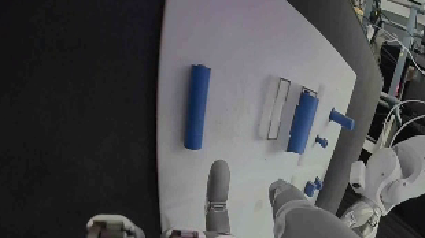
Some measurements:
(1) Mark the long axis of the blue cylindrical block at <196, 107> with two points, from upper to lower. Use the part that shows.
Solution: <201, 64> and <193, 149>
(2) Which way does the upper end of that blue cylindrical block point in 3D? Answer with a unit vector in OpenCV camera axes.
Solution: [0.12, -0.97, -0.21]
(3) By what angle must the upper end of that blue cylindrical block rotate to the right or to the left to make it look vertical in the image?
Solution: Turn it 5° left
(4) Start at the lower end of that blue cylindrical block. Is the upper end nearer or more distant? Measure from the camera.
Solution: Nearer
